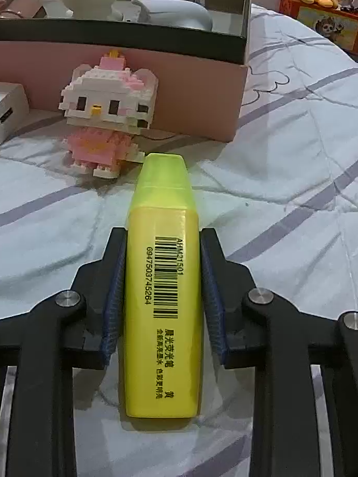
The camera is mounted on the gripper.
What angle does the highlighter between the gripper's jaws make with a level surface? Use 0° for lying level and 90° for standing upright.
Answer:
8 deg
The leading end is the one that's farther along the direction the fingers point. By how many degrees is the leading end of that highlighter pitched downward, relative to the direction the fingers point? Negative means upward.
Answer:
-37
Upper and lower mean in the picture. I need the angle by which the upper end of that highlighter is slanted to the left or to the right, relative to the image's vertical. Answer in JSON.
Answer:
{"direction": "none", "degrees": 0}
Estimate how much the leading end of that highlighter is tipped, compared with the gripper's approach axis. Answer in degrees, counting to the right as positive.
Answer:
0
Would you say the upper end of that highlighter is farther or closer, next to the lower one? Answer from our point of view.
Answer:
farther
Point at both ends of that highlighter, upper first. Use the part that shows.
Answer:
x=162, y=153 and x=163, y=420
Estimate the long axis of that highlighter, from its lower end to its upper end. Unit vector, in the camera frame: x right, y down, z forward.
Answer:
(-0.03, -0.91, 0.41)
